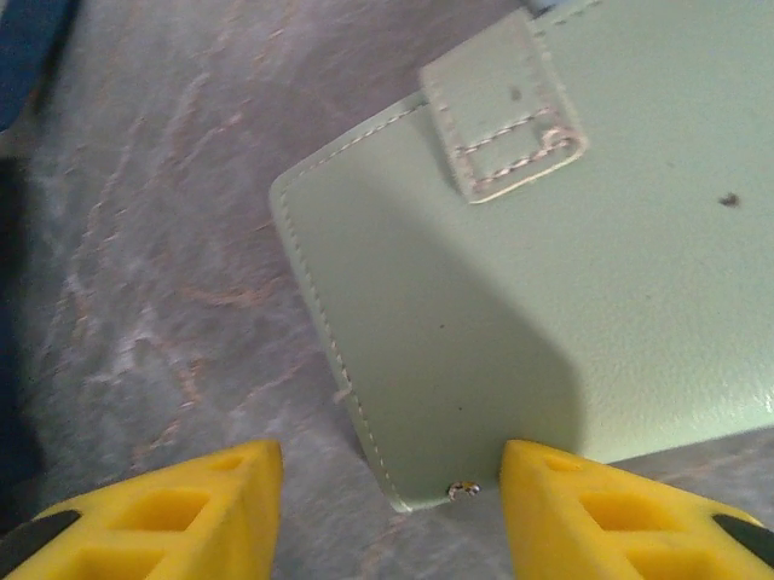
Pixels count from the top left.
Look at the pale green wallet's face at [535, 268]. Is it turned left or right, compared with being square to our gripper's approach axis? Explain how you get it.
Normal (right, down, forward): [-0.36, 0.00, -0.93]
Fingers: [0.01, -0.44, 0.90]
Result: left

